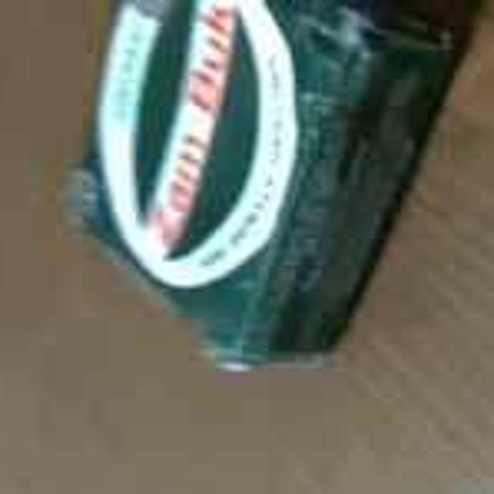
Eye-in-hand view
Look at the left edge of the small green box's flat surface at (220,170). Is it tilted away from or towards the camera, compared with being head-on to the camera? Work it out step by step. Normal (right, down, forward): x=-0.77, y=-0.02, z=-0.64
Result: Away.
